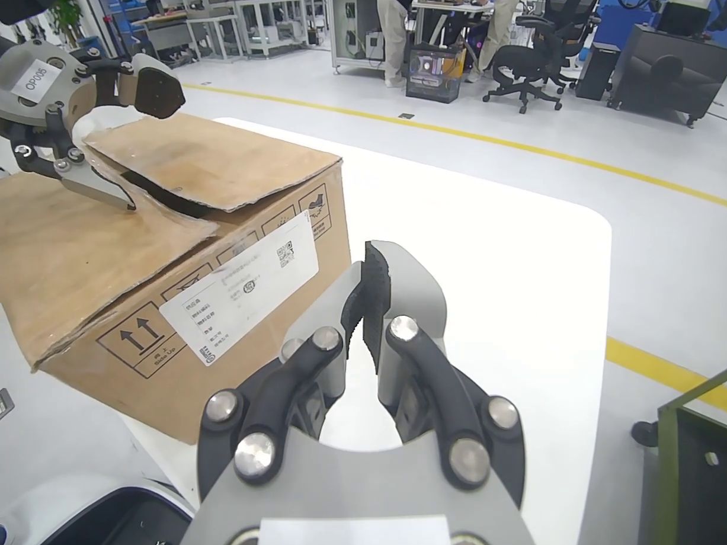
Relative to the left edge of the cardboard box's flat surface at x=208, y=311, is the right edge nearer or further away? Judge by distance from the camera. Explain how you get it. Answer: Normal (right, down, forward): x=0.80, y=0.41, z=-0.44
Result: further away
